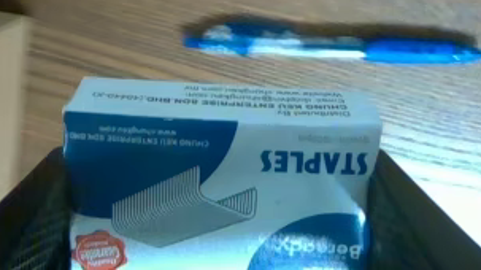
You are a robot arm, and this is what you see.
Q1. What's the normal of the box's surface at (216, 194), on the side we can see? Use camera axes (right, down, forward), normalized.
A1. (0.03, 0.40, -0.92)

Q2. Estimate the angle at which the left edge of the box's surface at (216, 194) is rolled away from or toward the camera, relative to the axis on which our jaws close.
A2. 0°

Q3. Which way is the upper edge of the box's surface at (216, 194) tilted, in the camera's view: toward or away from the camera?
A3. Toward the camera

